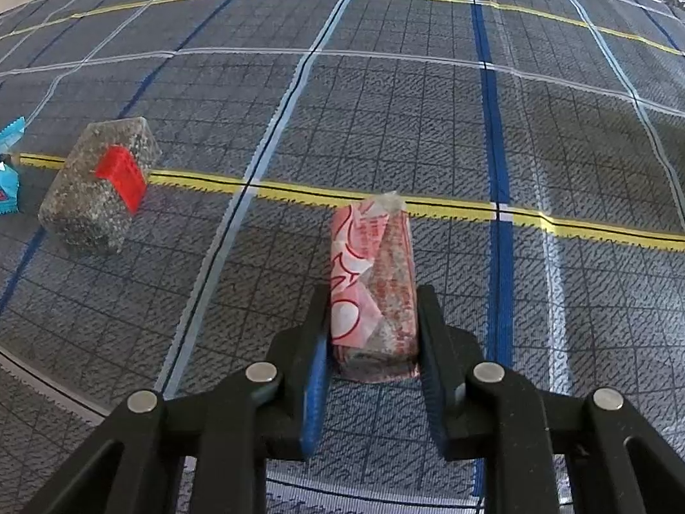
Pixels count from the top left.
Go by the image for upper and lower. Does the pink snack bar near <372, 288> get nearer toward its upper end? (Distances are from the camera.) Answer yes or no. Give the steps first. Ends: upper <368, 193>; lower <376, 382>
Axis, lower to upper (right, down, forward): (0.00, -0.89, 0.46)
Result: No
